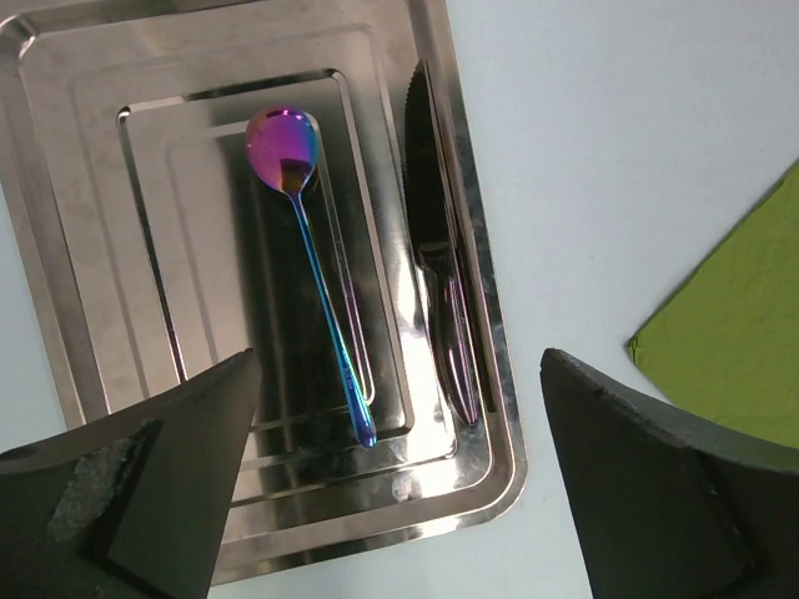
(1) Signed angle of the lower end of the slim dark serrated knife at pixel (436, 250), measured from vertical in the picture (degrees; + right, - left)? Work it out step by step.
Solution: Ends: lower (463, 425); upper (408, 64)
Result: 9
